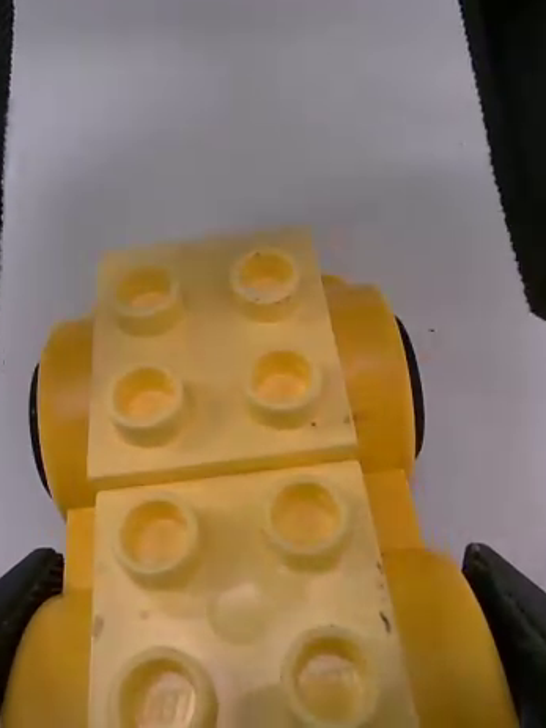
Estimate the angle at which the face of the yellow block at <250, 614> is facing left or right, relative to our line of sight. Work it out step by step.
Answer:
Normal (right, down, forward): [-0.06, -0.53, -0.84]
Result: 5° left
